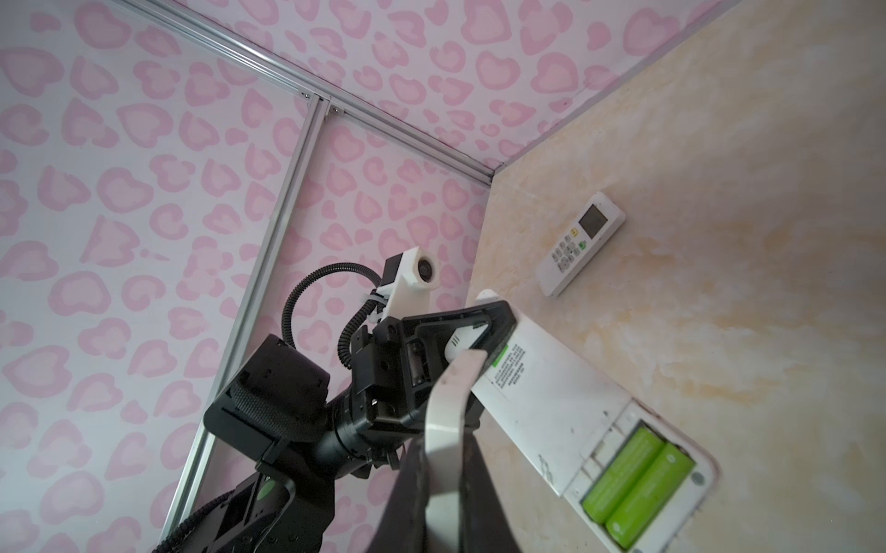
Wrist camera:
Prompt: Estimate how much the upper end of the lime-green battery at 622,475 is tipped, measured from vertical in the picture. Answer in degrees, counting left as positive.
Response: -37

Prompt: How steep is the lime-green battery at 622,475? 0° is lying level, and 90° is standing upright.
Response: 13 degrees

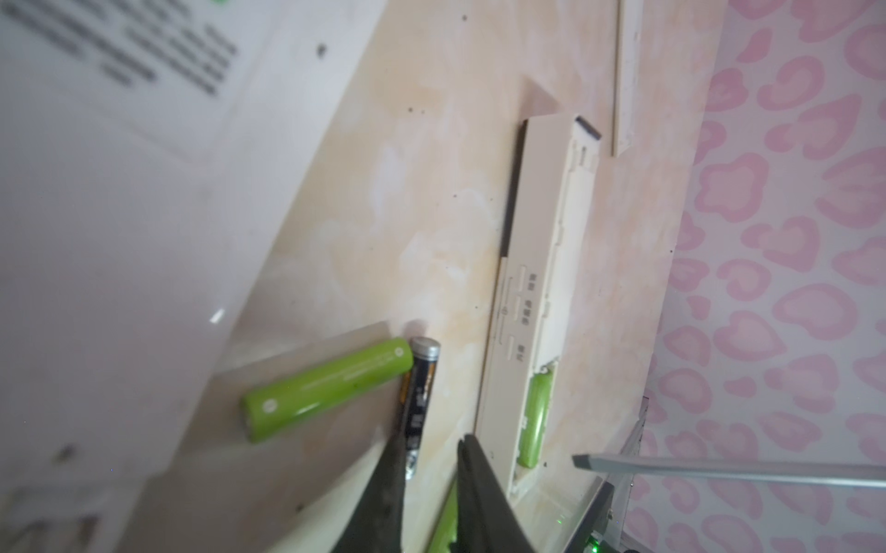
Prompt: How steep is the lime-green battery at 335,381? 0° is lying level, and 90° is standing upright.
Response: 1 degree

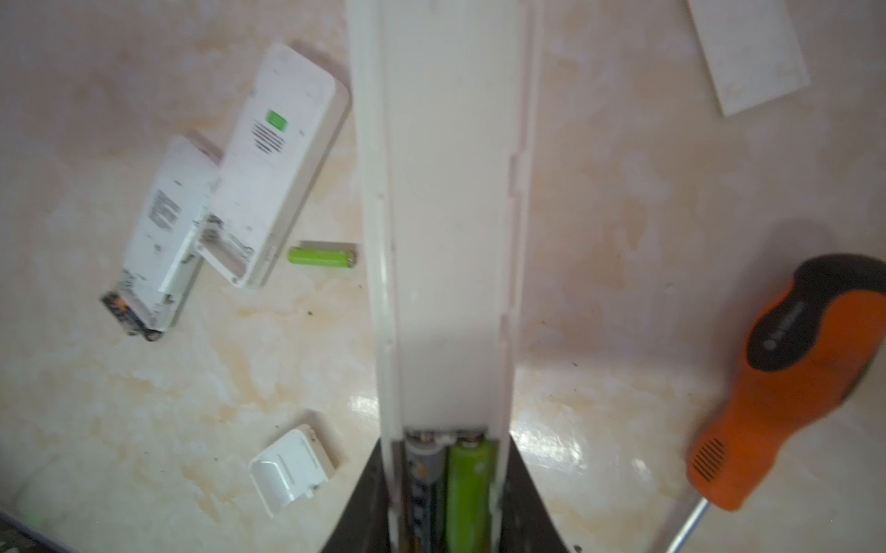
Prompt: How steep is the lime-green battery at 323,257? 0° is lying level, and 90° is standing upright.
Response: 0 degrees

